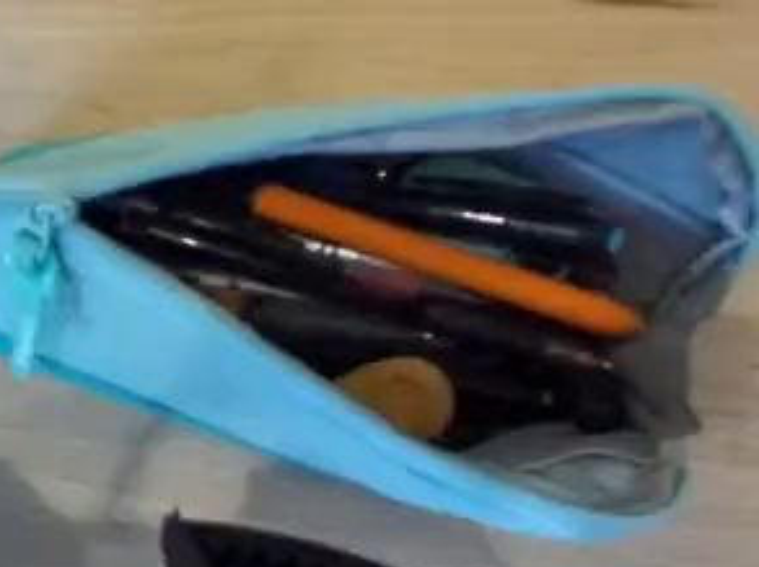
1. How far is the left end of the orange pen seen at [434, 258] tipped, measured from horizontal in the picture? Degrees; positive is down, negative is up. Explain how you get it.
Ends: left [255, 195]; right [641, 330]
Result: -19
